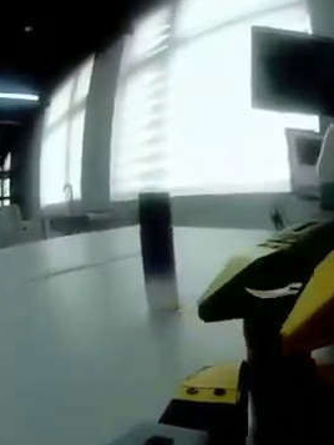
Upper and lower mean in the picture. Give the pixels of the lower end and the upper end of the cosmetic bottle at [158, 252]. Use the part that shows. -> [165, 312] and [154, 192]
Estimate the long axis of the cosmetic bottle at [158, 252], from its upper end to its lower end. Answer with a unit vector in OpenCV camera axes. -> (0.06, 0.99, 0.08)
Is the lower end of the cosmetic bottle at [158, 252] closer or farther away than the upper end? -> Farther away.
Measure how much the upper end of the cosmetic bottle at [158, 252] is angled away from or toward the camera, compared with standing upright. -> 0 degrees.
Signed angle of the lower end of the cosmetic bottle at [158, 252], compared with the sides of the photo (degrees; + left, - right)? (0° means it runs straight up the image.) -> -5
